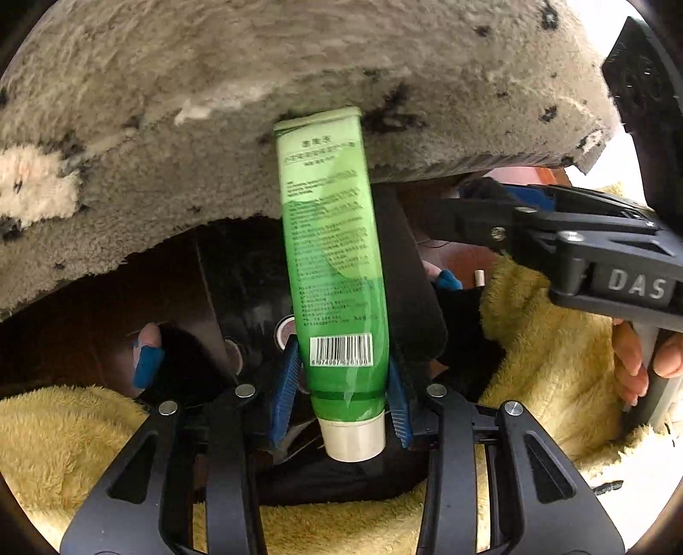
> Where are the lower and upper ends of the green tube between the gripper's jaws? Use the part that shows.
(356, 461) and (318, 109)
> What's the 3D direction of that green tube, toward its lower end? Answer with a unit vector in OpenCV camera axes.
(0.11, 0.99, -0.05)
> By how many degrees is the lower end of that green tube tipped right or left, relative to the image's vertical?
6° right.
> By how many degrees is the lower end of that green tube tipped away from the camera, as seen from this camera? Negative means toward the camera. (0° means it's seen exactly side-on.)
-2
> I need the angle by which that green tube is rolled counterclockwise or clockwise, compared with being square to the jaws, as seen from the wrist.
7° counterclockwise.
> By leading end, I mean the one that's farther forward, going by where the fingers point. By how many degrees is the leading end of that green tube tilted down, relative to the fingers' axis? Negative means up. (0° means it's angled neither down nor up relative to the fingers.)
-71
